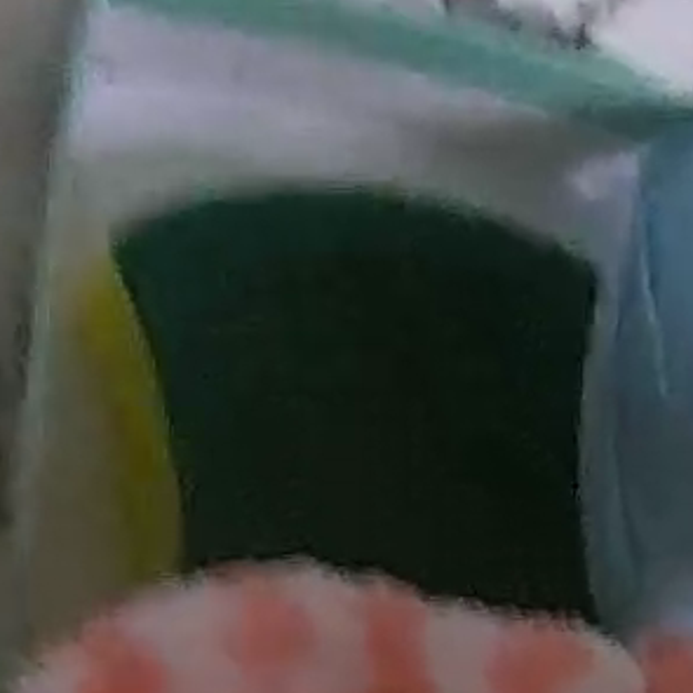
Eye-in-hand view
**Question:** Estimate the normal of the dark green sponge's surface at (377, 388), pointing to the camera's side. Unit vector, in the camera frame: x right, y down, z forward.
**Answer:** (0.36, -0.34, -0.87)

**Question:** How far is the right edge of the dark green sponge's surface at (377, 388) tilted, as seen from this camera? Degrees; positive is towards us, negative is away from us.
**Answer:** -23

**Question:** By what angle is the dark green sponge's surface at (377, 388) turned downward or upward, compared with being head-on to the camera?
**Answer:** Upward by 20°.

